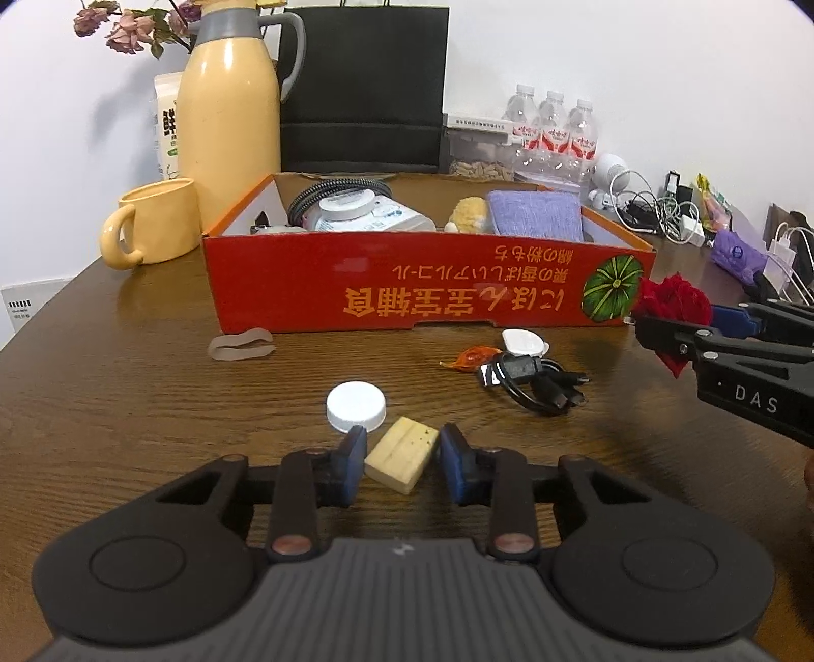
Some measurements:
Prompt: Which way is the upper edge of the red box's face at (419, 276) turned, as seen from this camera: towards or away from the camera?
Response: Towards.

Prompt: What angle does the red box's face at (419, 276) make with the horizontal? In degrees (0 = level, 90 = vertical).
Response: 87°.

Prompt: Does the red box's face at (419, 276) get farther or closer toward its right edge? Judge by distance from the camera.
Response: Farther.

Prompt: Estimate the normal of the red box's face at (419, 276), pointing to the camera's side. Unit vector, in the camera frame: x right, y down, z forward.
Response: (0.14, 0.58, -0.80)

